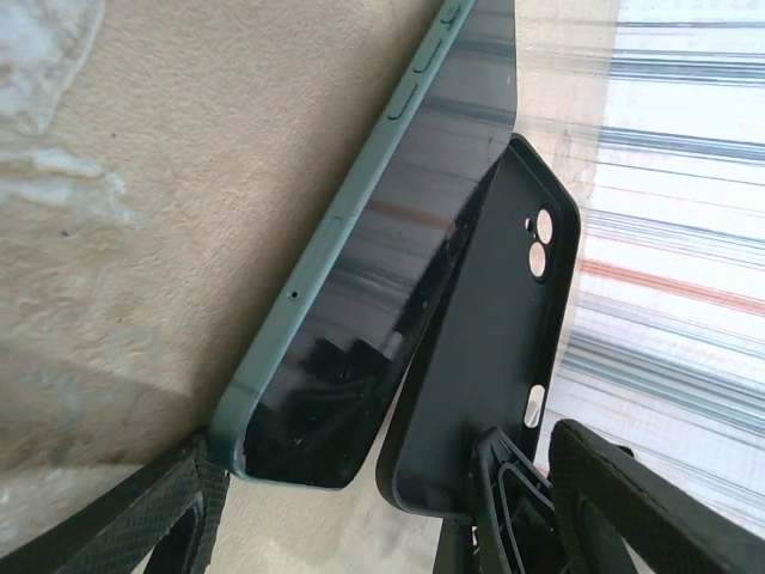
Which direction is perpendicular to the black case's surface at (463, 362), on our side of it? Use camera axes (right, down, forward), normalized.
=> x=0.76, y=0.13, z=-0.64
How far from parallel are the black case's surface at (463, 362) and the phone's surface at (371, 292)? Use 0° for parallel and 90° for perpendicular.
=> 13 deg
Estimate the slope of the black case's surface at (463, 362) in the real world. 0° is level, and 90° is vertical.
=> 15 deg
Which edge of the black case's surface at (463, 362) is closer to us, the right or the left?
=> left
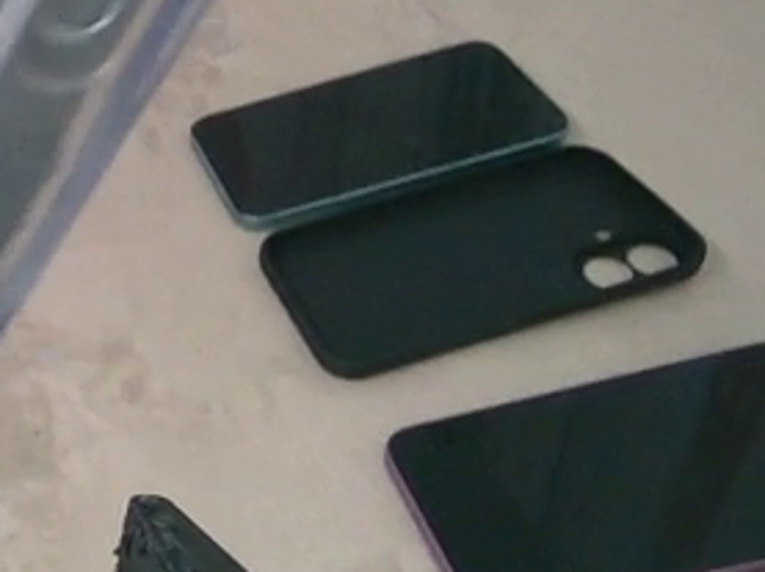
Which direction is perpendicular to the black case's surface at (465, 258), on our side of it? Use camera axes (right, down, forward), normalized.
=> x=0.12, y=-0.61, z=-0.78
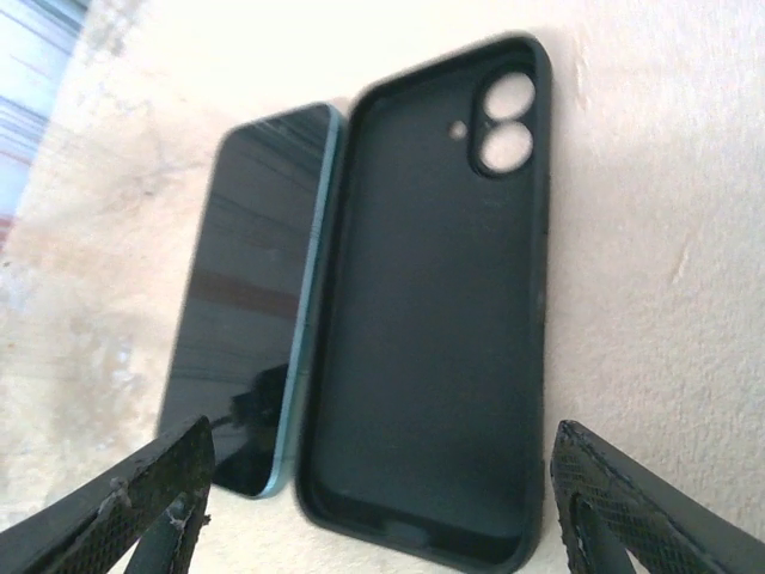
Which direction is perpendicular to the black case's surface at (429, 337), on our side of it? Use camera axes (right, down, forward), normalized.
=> x=-0.52, y=-0.26, z=-0.81
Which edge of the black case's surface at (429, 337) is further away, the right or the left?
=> left
